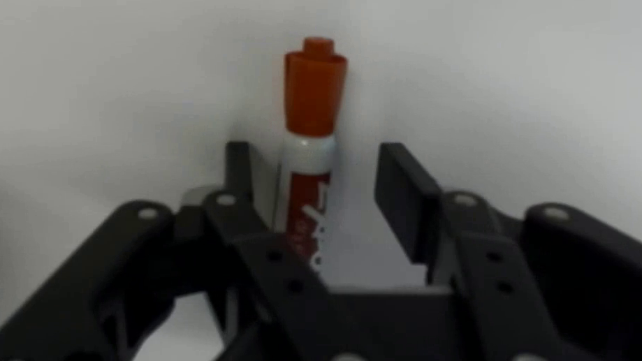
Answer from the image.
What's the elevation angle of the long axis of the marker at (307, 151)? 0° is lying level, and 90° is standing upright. 1°
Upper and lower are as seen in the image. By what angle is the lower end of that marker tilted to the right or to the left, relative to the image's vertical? Left by 5°
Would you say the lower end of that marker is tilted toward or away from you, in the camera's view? Away
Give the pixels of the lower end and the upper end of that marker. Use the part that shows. (296, 267) and (317, 37)
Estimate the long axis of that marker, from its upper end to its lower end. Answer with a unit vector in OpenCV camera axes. (-0.10, 0.92, 0.39)
